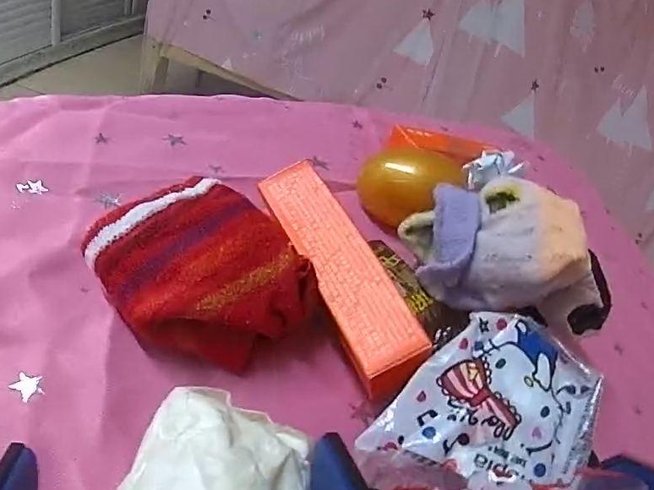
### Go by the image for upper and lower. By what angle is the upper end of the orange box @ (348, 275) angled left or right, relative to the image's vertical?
left by 30 degrees

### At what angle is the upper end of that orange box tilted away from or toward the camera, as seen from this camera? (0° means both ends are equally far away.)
away by 31 degrees

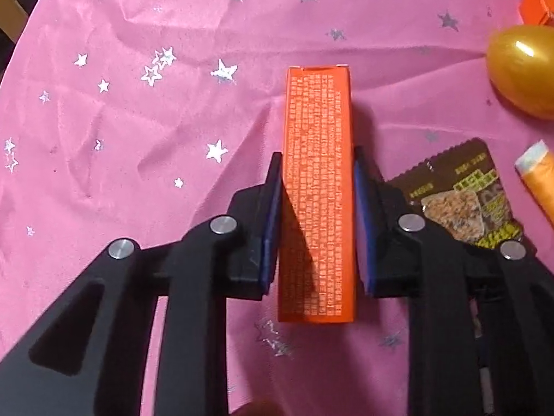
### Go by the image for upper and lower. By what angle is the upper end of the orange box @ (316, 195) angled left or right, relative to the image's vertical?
0 degrees

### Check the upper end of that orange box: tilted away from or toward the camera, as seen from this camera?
away

